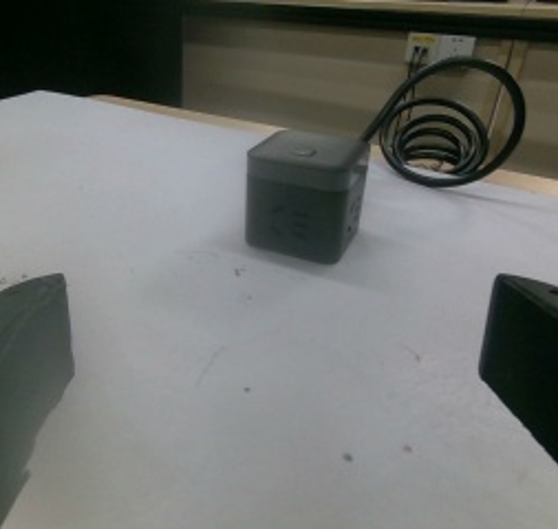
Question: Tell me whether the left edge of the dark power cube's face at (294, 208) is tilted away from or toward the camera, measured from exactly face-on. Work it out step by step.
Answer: Normal (right, down, forward): (-0.36, 0.46, -0.81)
Result: Away.

